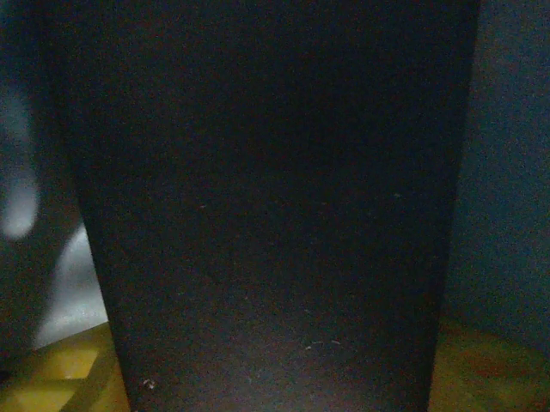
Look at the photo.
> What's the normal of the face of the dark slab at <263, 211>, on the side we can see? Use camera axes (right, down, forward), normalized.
x=0.02, y=0.26, z=-0.96
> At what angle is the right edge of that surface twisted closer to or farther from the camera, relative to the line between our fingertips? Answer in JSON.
{"direction": "farther", "degrees": 2}
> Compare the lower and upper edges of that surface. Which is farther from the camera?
lower
